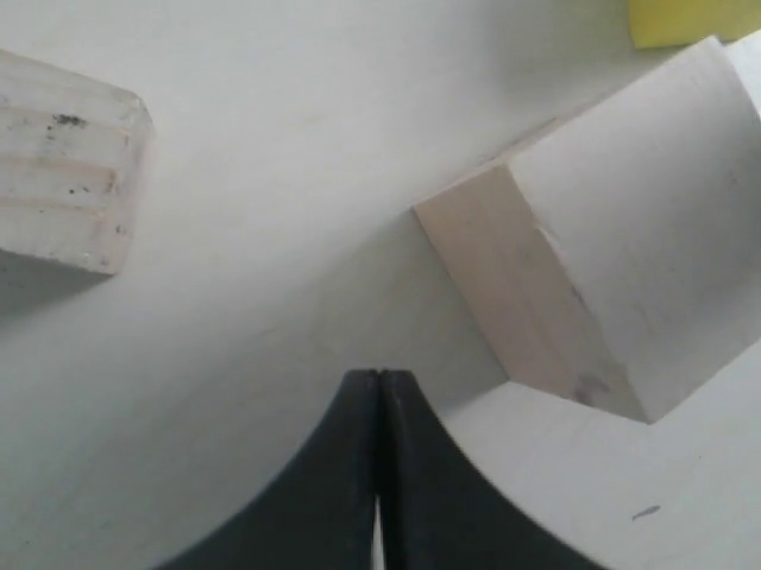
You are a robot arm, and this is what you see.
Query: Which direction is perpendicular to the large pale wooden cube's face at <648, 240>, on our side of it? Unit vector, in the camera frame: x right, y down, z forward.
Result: (0.25, -0.01, -0.97)
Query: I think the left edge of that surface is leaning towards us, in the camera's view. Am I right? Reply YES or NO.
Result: YES
